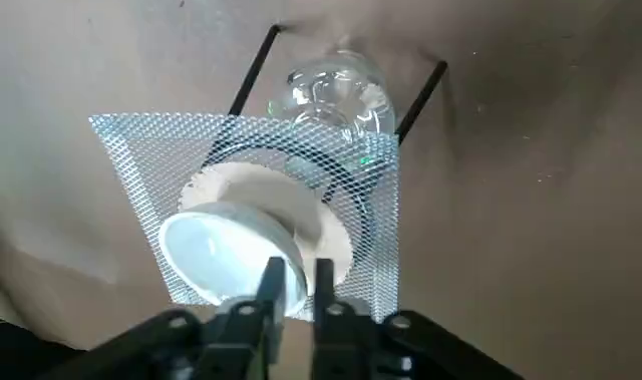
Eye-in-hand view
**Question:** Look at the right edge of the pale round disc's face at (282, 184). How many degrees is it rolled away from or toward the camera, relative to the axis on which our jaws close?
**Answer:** 14° toward

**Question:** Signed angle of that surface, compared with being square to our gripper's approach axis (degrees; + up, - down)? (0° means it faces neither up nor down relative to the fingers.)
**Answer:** -21

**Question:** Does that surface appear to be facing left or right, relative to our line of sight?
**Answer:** left

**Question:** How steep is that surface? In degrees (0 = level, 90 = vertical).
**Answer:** 7°

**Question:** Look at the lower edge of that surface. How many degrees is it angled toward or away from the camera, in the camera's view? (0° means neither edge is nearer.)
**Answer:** 35° away

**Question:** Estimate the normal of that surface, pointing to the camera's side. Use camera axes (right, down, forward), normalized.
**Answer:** [-0.24, 0.56, -0.79]

